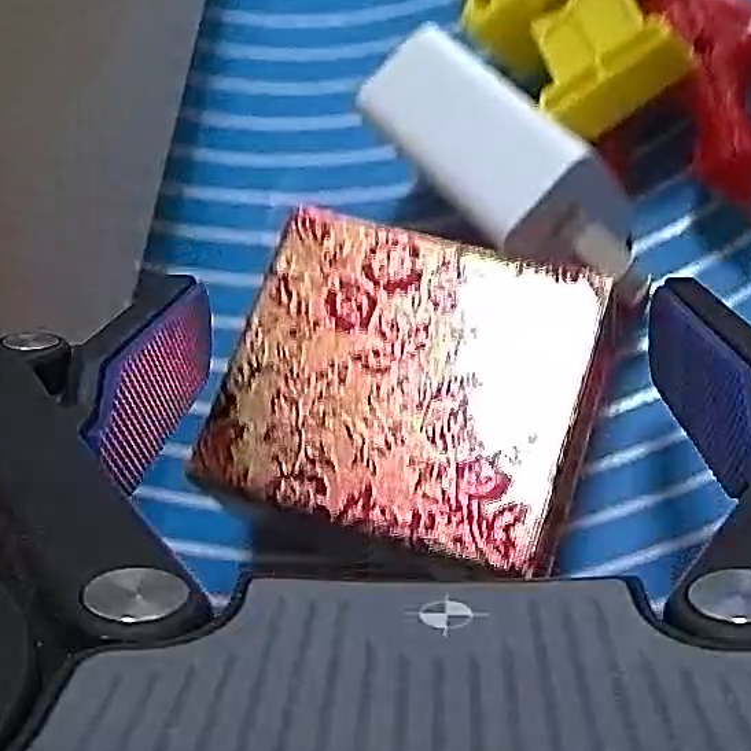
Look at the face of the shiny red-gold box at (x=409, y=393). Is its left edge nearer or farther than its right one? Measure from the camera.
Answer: farther
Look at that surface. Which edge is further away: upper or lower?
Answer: the upper edge
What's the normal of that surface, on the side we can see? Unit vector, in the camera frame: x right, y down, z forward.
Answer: [-0.23, -0.27, -0.93]
